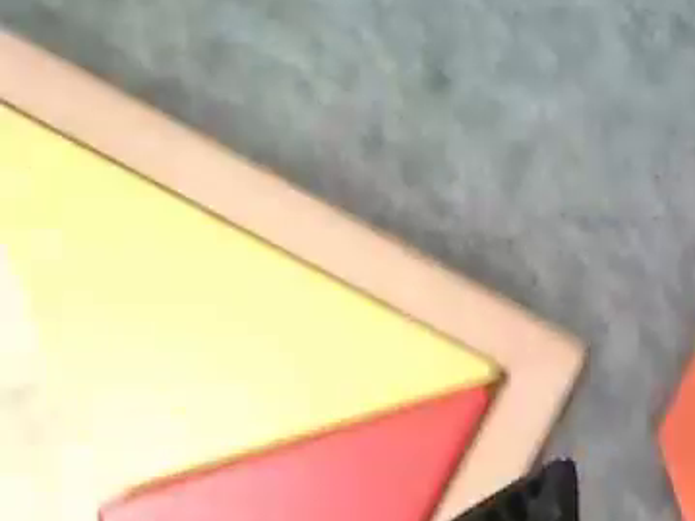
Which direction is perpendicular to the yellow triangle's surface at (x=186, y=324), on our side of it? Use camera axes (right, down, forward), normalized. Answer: x=-0.30, y=0.04, z=-0.95
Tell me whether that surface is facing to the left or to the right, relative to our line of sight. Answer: left
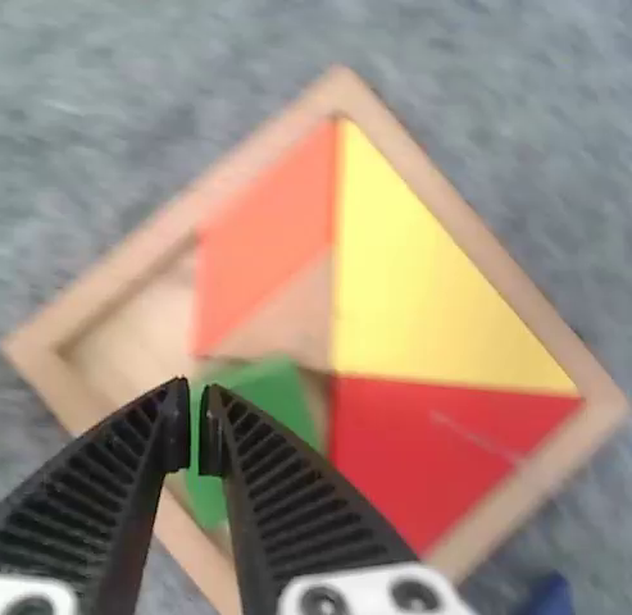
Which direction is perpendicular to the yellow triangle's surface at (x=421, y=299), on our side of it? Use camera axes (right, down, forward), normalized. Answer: x=0.20, y=-0.07, z=-0.98
